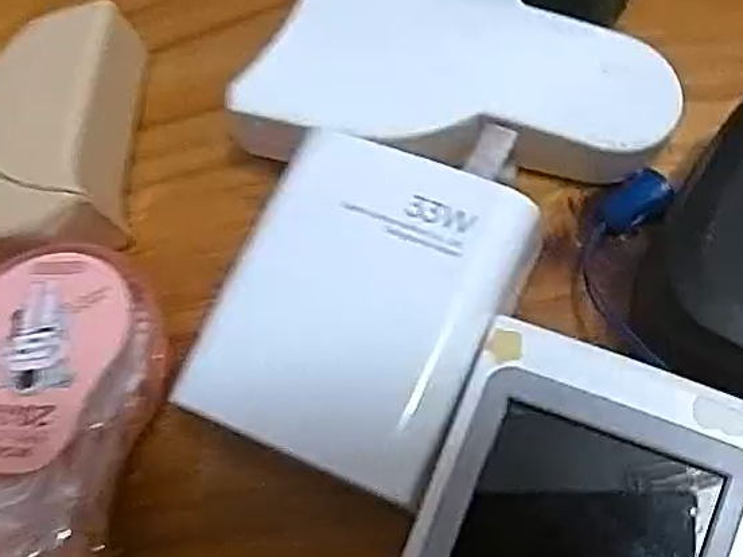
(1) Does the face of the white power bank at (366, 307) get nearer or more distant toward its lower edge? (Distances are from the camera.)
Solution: nearer
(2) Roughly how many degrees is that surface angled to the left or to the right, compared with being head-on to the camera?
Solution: 10 degrees to the left
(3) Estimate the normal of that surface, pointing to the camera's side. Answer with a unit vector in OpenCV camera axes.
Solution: (-0.16, -0.36, -0.92)
